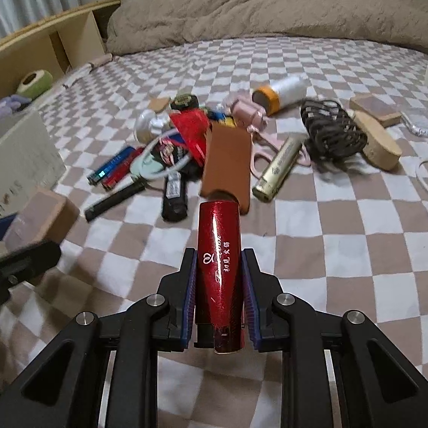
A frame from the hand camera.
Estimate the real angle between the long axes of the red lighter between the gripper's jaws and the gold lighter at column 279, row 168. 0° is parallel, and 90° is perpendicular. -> 35°
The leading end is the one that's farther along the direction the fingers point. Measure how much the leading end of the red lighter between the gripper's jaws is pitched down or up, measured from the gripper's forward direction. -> 45° up
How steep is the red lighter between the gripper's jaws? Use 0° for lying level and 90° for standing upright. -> 12°
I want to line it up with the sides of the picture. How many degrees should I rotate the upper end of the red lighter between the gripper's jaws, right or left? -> turn it 2° right
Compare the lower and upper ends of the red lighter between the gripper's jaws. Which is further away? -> the upper end
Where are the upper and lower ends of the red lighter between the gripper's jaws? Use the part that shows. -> column 216, row 200 and column 221, row 353
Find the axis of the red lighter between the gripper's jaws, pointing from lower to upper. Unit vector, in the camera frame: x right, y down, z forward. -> (-0.03, -0.90, 0.44)
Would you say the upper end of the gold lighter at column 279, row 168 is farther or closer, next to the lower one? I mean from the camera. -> farther
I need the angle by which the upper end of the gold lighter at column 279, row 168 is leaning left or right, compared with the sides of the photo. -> 31° right
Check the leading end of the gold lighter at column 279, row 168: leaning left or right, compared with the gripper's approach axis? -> right
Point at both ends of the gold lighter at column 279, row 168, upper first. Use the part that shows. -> column 298, row 136 and column 259, row 199
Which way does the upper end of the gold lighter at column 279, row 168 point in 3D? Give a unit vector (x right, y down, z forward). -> (0.55, -0.75, 0.36)
